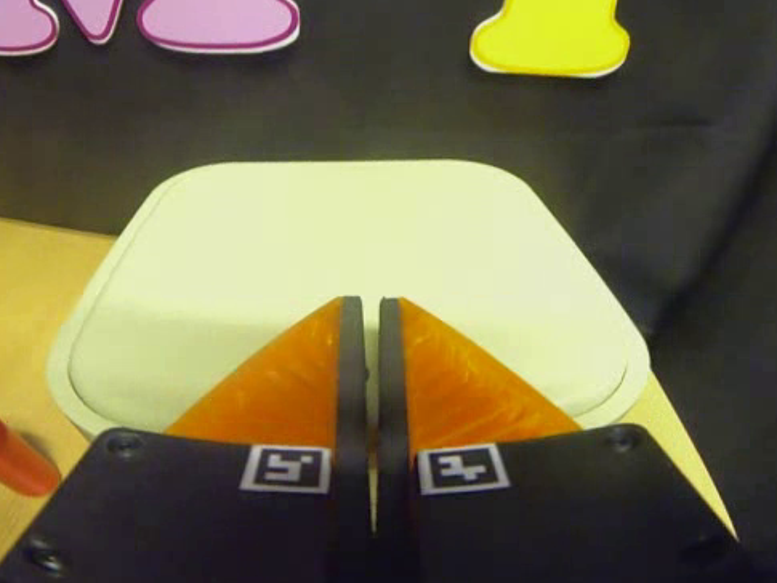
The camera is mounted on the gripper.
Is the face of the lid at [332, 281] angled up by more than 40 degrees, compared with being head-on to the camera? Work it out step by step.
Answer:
Normal (right, down, forward): x=0.02, y=-0.75, z=-0.66
Result: Yes
